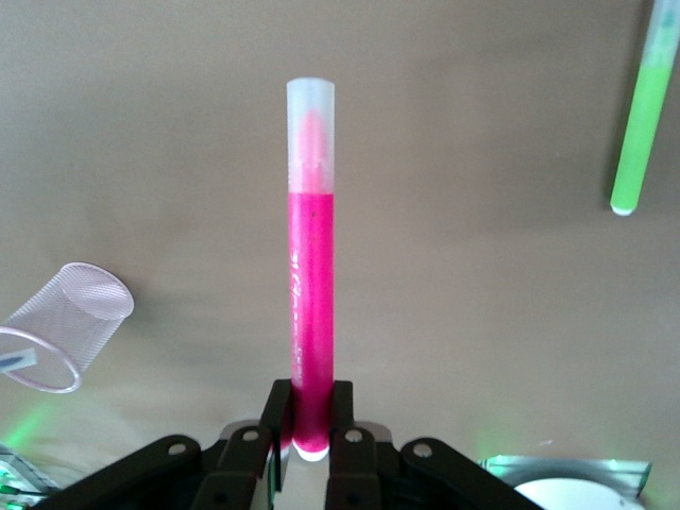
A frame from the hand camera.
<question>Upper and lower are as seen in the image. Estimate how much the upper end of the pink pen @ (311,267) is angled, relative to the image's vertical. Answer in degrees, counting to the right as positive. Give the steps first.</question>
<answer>Ends: upper (312,78); lower (311,460)
Result: 0</answer>
